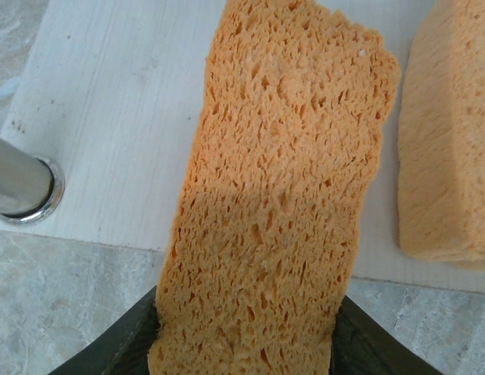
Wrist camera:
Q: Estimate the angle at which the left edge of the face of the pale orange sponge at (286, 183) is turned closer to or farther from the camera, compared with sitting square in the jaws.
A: 1 deg farther.
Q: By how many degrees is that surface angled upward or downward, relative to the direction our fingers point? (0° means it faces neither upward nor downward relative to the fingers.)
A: 26 deg up.
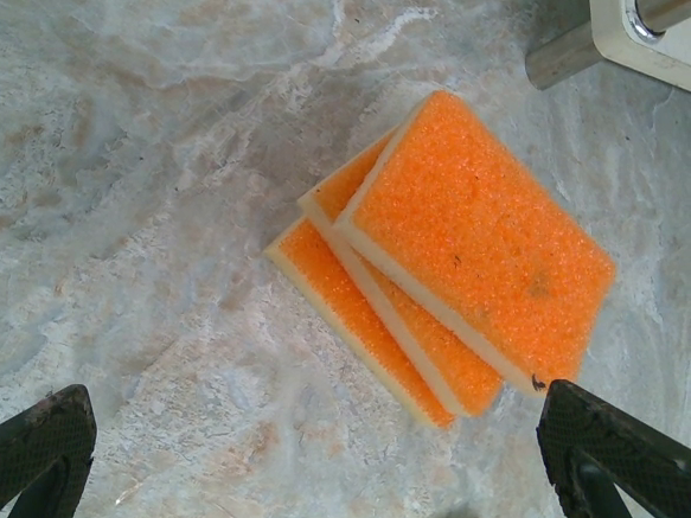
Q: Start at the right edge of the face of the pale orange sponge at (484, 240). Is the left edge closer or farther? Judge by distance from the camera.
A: Closer.
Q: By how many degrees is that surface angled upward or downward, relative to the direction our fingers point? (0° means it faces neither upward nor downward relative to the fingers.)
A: 34 deg up.
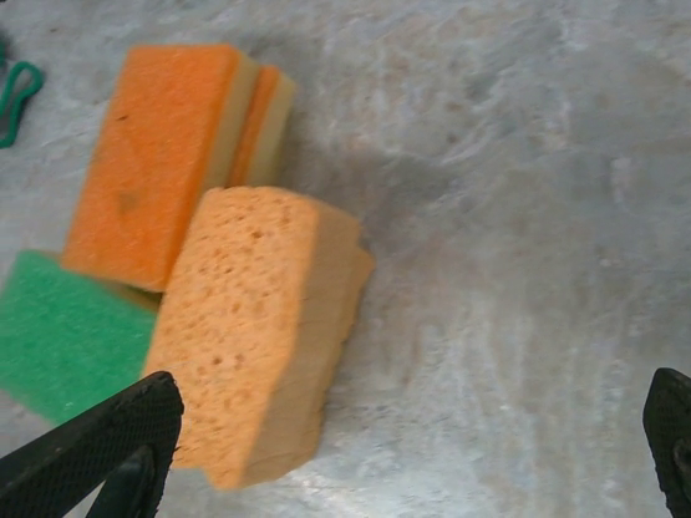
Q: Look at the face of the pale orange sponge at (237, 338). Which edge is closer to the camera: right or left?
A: Right.
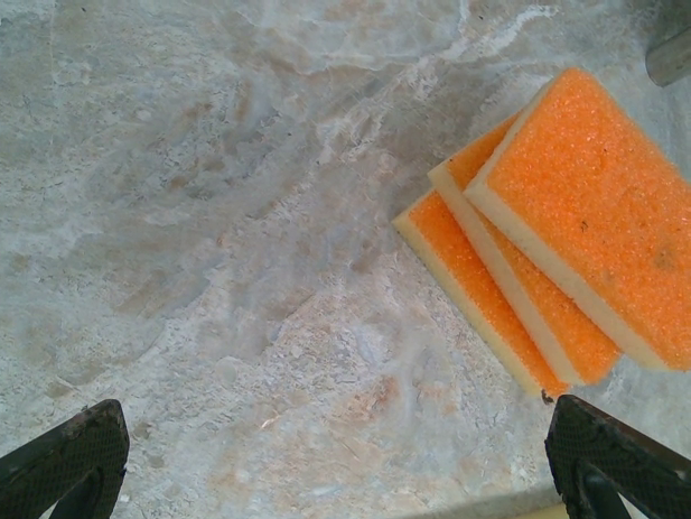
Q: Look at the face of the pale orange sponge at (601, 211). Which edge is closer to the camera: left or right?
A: Left.
